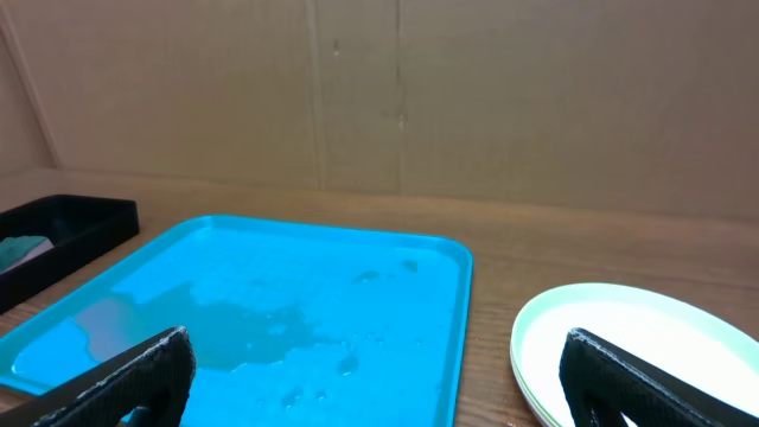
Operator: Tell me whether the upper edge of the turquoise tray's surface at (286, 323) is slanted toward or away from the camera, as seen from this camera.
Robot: away from the camera
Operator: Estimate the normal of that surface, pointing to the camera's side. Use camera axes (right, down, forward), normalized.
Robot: (-0.04, -0.90, -0.43)
